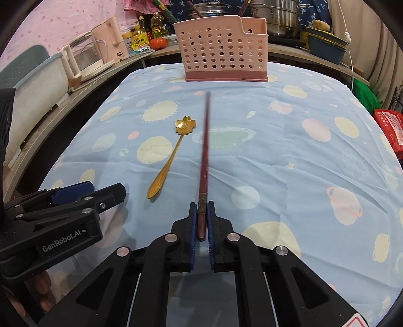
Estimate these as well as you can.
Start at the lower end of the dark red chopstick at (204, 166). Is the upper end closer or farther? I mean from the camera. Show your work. Ends: upper (208, 91); lower (200, 241)
Axis, lower to upper (right, down, forward): x=0.05, y=-0.75, z=0.66
Result: farther
